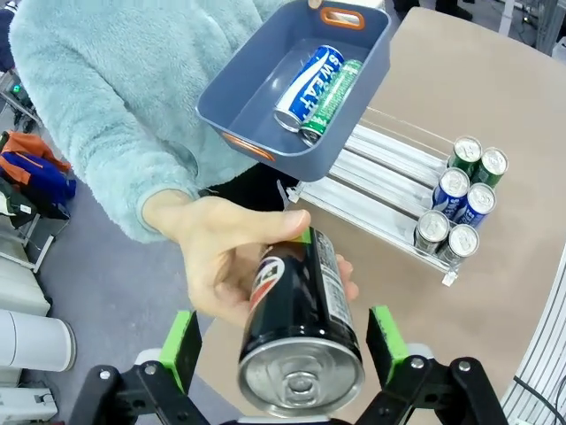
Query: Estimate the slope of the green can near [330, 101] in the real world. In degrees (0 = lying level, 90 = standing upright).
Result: 0 degrees
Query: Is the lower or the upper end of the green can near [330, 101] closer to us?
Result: the lower end
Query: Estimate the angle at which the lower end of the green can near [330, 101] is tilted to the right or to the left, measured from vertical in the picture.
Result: to the left by 32 degrees
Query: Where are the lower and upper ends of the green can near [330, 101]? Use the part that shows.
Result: [304, 143] and [357, 59]
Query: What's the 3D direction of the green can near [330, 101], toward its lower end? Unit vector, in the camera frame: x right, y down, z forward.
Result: (-0.50, 0.85, -0.16)
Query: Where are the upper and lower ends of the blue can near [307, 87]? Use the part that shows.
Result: [335, 49] and [280, 125]
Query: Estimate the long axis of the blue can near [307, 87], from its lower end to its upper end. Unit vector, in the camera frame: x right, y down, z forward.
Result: (0.53, -0.84, 0.15)
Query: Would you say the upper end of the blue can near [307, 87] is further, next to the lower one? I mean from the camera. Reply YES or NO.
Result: YES
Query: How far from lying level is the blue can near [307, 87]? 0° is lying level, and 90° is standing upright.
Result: 0 degrees
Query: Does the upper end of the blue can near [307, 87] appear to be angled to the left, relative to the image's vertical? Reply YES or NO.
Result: NO
